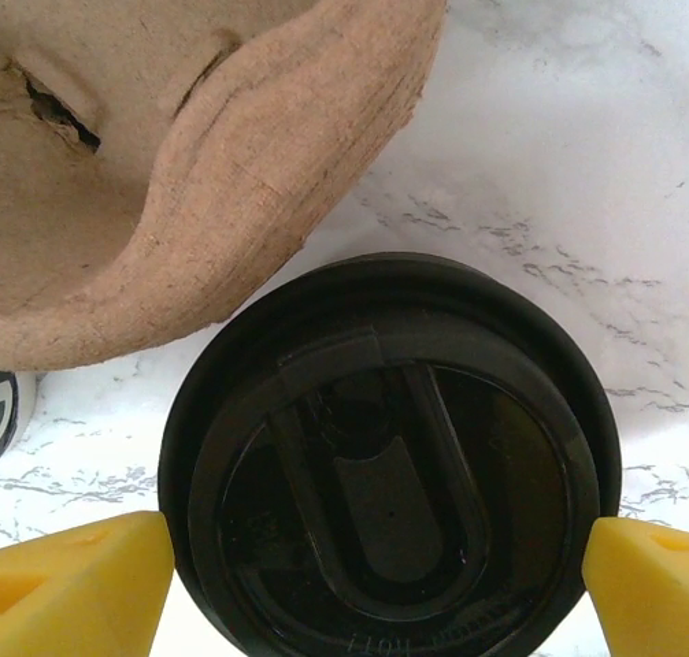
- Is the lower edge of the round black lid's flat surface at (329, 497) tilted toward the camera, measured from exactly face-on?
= No.
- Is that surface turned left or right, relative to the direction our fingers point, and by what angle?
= 0°.
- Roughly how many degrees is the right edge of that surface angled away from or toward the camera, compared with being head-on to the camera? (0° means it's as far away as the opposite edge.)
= 6° toward.
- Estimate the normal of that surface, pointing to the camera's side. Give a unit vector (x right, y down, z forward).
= (-0.07, 0.18, -0.98)
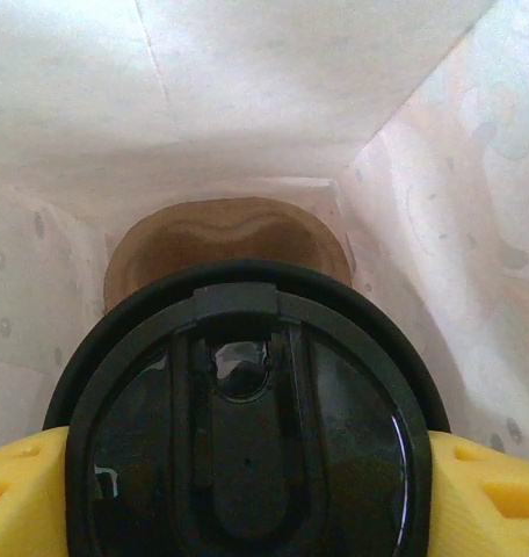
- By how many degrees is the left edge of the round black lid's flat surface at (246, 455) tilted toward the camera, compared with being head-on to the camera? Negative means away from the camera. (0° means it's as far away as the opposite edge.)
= 2
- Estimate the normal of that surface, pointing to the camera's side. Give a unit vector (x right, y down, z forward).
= (0.07, -0.37, -0.93)
